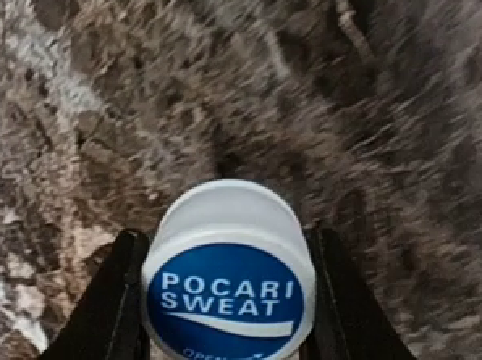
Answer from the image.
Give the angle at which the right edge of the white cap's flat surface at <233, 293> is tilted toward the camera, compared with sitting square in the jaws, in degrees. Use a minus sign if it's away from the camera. 3
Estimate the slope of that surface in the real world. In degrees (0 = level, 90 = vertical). 16°.
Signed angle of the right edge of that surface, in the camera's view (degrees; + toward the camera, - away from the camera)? 3
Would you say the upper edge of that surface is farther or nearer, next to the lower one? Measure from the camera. Nearer.
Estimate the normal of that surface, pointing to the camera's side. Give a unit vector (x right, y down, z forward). (-0.03, 0.28, -0.96)
